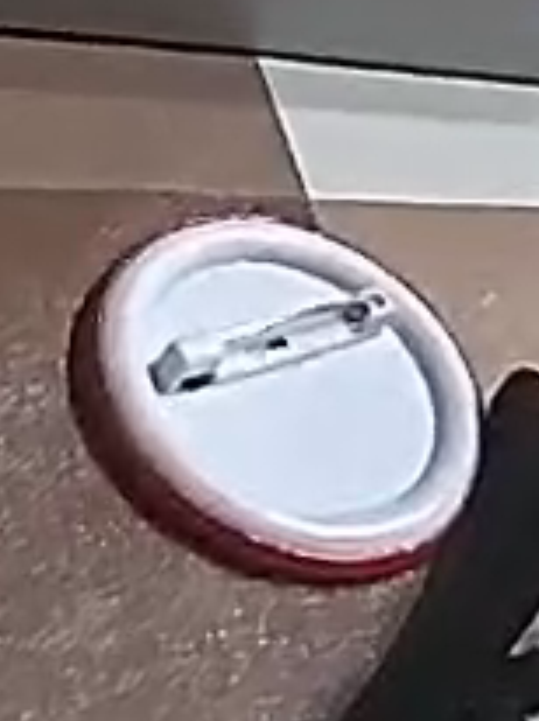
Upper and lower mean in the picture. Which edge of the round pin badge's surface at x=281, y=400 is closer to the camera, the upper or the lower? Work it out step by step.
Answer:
Normal (right, down, forward): [0.40, -0.59, -0.70]
Result: The lower edge.
